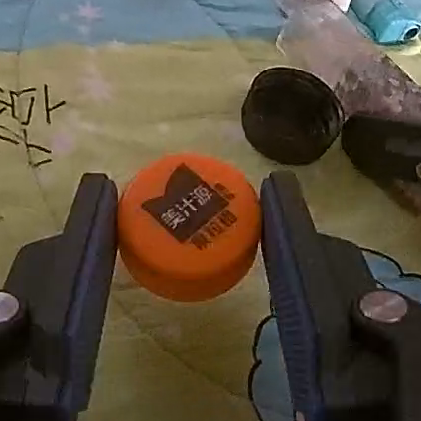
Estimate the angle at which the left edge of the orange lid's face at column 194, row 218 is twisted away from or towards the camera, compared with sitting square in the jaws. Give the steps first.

Normal (right, down, forward): (0.06, -0.49, -0.87)
Line between the fingertips: (1.00, 0.00, 0.04)
Result: 1° towards

